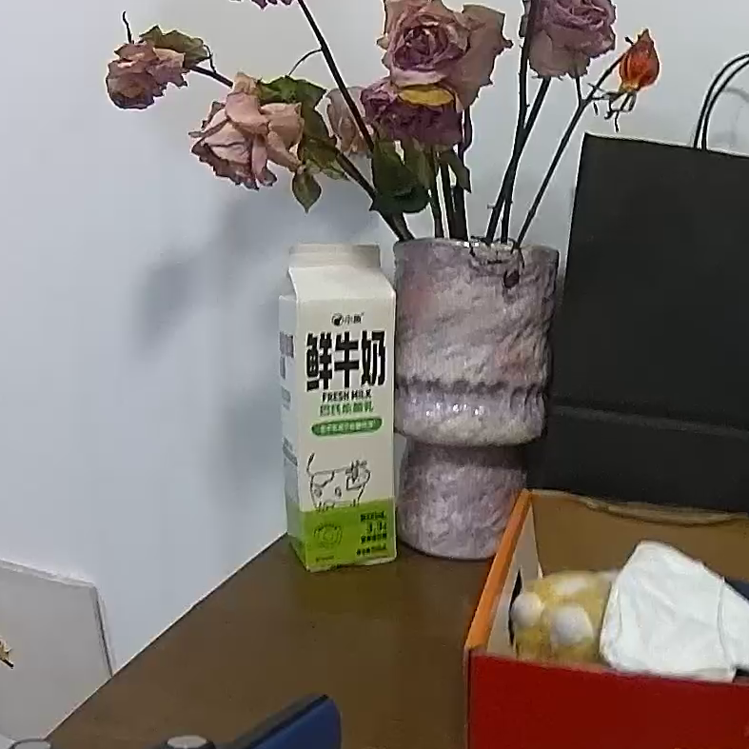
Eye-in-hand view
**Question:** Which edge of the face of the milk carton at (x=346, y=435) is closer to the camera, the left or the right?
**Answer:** the left edge

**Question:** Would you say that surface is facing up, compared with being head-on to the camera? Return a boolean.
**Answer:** false

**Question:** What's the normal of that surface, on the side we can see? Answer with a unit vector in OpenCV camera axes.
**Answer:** x=0.29, y=0.13, z=-0.95

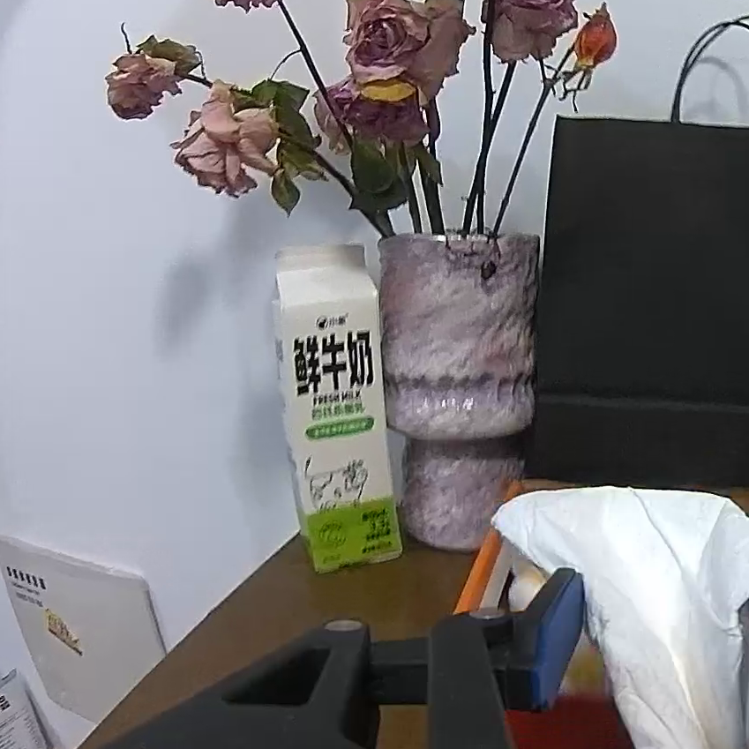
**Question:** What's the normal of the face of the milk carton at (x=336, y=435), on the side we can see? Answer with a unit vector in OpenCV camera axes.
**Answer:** x=0.23, y=0.15, z=-0.96

